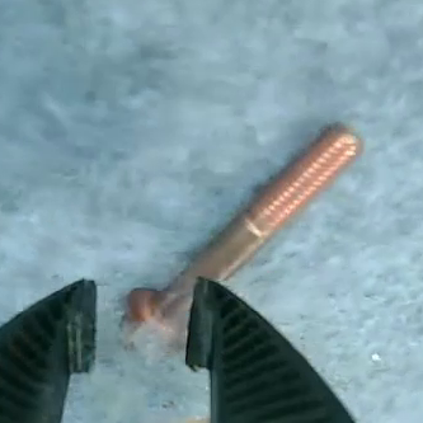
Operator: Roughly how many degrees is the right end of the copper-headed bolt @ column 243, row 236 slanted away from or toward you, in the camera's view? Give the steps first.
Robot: Ends: right column 354, row 133; left column 136, row 334
Axis, left to right (right, down, forward): (0.64, -0.64, -0.42)
Result: toward by 26°
